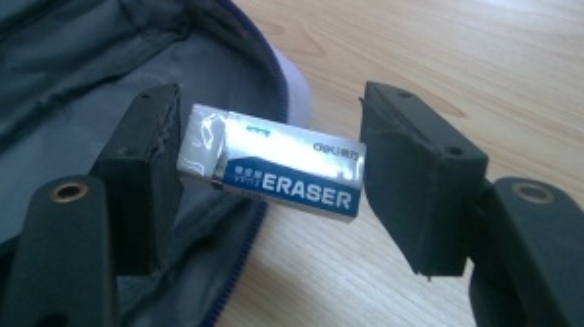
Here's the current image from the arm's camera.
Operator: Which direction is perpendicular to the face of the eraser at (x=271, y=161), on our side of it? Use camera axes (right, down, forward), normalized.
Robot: [0.04, -0.24, -0.97]
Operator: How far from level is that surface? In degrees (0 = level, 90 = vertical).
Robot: 9°.
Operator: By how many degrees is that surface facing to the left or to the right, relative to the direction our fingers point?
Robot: To the left by 7°.
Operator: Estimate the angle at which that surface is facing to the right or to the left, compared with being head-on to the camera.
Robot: 0°.
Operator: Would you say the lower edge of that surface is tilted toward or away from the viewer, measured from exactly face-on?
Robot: Toward the viewer.
